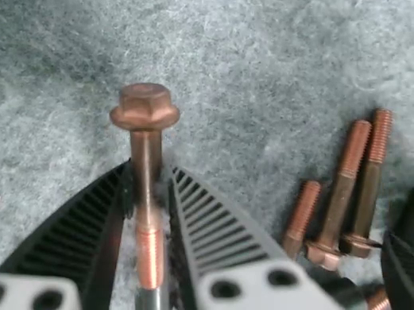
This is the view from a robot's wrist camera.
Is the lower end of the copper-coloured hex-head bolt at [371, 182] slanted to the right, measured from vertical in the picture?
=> no
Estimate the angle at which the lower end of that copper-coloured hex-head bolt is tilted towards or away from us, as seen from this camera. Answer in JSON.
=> {"direction": "towards", "degrees": 6}
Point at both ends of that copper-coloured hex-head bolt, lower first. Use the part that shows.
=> [356, 256] and [385, 109]
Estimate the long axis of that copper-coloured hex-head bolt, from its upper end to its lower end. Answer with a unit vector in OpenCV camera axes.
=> (-0.26, 0.96, -0.07)
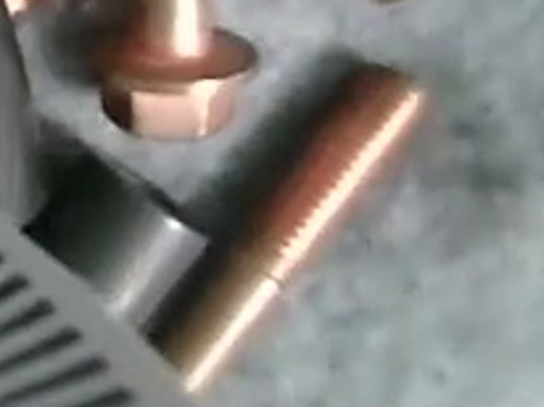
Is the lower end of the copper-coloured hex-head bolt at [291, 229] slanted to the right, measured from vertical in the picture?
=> no
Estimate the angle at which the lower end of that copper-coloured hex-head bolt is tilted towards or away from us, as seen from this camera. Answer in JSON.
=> {"direction": "away", "degrees": 3}
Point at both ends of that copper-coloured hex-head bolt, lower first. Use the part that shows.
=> [174, 375] and [412, 79]
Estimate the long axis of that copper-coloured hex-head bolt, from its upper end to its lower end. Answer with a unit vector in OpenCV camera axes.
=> (-0.61, 0.79, 0.05)
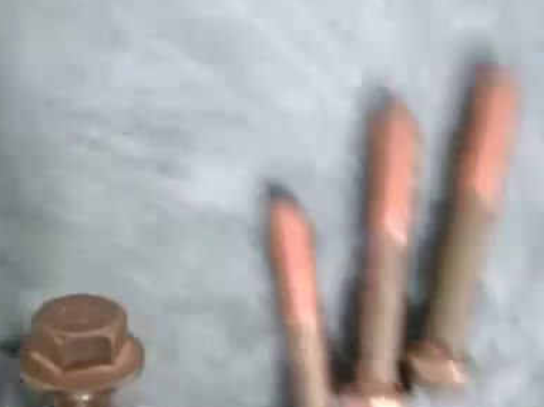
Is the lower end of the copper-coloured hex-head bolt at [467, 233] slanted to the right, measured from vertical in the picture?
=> no
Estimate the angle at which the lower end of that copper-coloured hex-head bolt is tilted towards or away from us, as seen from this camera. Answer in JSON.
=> {"direction": "none", "degrees": 0}
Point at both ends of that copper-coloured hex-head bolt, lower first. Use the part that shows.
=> [433, 386] and [503, 64]
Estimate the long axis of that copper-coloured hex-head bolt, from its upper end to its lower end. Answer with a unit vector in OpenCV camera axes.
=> (-0.13, 0.99, -0.02)
